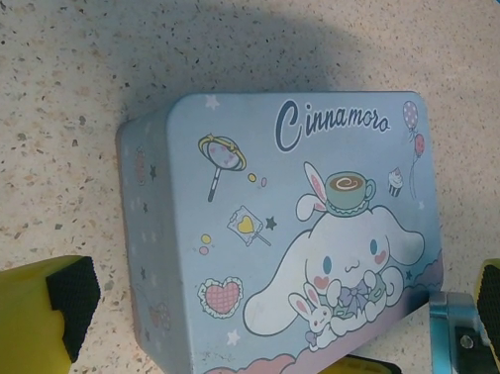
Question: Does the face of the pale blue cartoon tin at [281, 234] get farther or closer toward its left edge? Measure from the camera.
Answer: Closer.

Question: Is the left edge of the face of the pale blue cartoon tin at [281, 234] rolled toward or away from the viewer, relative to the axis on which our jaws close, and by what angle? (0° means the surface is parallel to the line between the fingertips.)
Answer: Toward by 39 degrees.

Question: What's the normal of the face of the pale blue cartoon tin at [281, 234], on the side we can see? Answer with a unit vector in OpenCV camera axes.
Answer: x=0.55, y=0.03, z=-0.83

